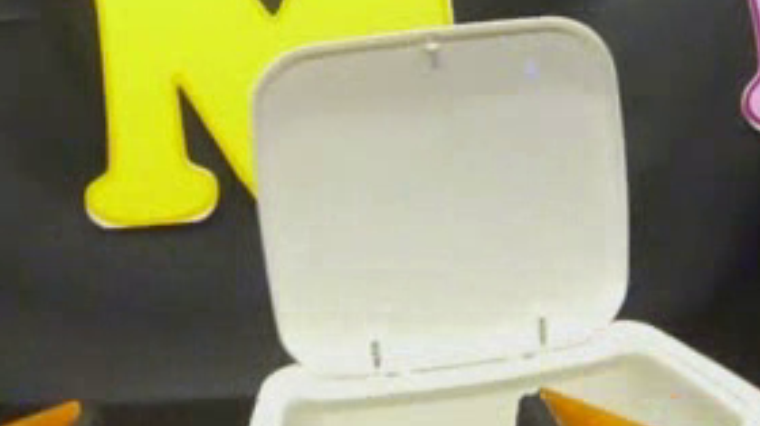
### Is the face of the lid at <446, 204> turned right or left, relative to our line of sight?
right

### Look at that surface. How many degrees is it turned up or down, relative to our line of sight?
down by 10°

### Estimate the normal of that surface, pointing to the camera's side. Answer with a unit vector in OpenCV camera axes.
[0.09, 0.18, -0.98]

